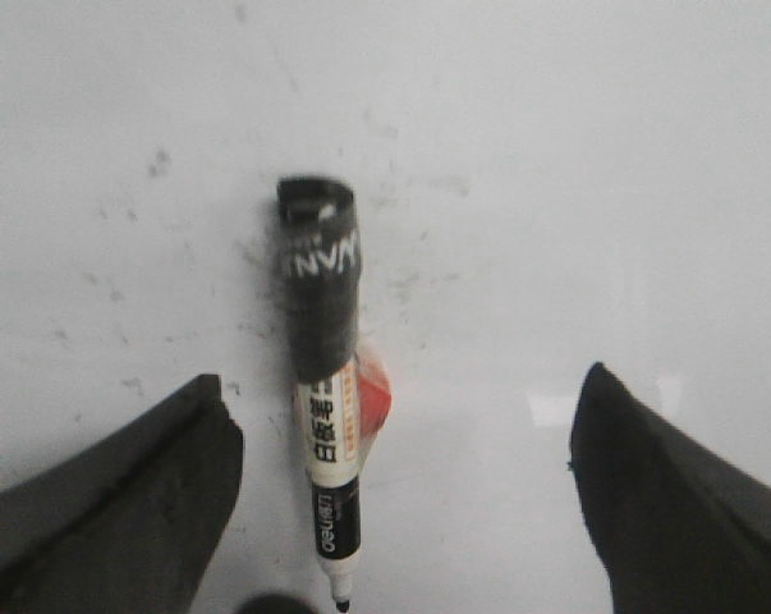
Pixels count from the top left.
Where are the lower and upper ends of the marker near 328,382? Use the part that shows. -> 339,612 and 318,177
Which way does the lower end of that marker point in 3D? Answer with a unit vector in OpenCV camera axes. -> (0.00, 0.87, 0.48)
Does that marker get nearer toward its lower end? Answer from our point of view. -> no
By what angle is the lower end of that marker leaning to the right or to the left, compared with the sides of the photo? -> 3° right
